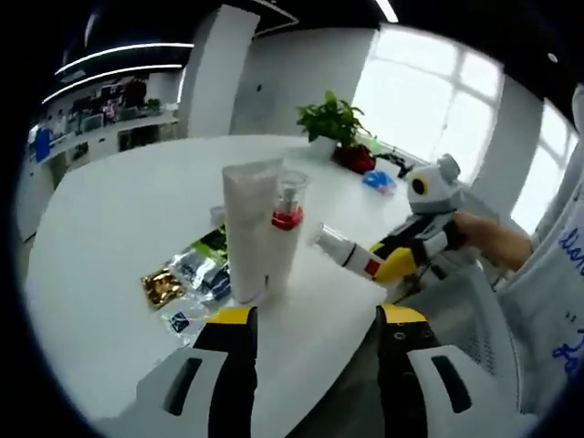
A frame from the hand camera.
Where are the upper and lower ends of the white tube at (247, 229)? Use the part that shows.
(253, 156) and (247, 303)
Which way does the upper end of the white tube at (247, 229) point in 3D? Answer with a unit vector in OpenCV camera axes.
(0.16, -0.86, -0.48)
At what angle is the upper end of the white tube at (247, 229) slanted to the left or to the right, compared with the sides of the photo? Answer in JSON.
{"direction": "right", "degrees": 2}
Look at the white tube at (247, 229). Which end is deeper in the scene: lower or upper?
Lower
